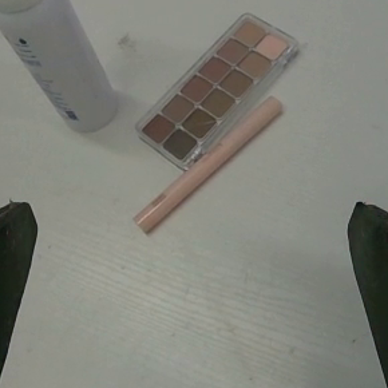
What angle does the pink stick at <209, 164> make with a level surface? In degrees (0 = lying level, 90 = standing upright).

0 degrees

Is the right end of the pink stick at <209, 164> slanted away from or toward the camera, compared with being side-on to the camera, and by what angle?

13 degrees away

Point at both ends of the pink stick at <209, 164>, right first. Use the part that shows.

<278, 100> and <139, 228>

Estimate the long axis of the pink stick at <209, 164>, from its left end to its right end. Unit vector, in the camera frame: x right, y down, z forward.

x=0.73, y=-0.67, z=0.15

